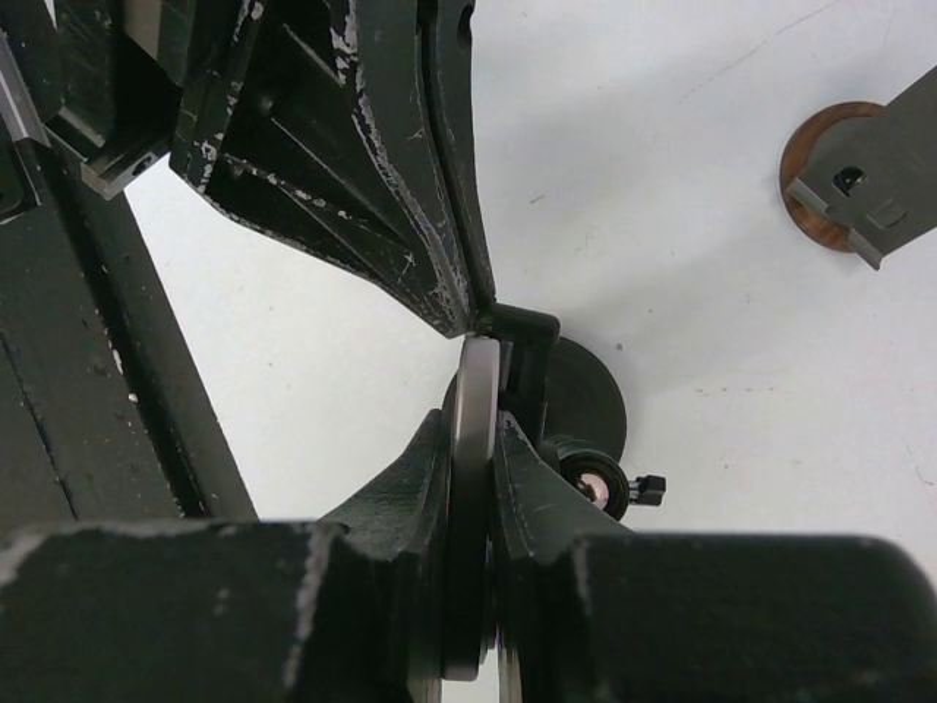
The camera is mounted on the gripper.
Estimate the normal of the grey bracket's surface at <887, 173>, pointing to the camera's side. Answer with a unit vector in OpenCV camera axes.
(-0.59, 0.63, -0.51)

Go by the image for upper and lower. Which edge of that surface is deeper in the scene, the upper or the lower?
Lower

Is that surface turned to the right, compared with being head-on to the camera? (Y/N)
N

